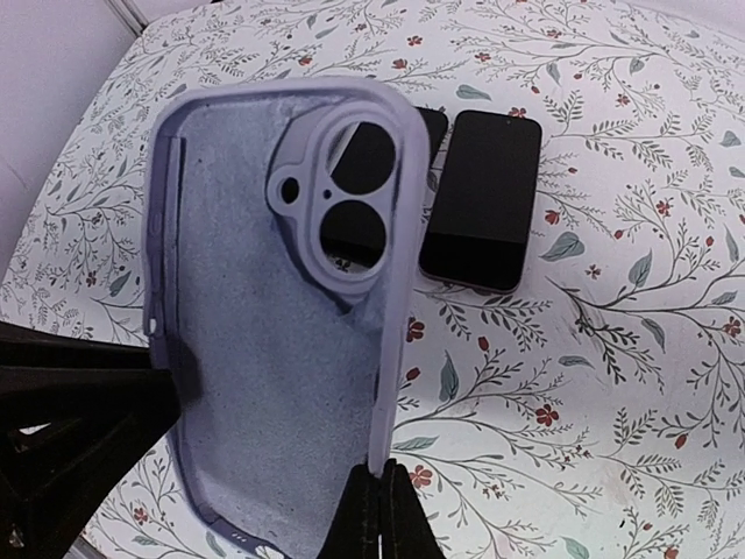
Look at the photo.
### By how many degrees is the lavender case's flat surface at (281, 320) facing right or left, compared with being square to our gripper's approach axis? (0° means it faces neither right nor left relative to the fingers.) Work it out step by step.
Normal (right, down, forward): (-0.34, 0.19, -0.92)
Fingers: (0.00, -0.43, 0.90)
Result: Left by 20°

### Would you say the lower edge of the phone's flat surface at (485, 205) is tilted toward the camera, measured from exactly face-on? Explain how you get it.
Normal (right, down, forward): (-0.22, -0.31, -0.92)
Result: Yes

